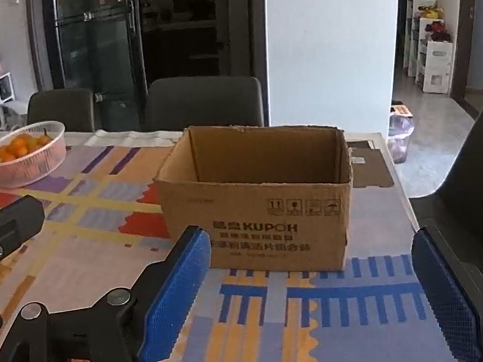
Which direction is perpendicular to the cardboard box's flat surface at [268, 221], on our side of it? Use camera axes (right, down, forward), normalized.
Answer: [-0.18, 0.58, -0.80]
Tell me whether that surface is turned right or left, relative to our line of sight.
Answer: left
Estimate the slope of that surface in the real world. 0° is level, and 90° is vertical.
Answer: 88°
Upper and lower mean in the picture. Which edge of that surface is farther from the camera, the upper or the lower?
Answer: the lower edge
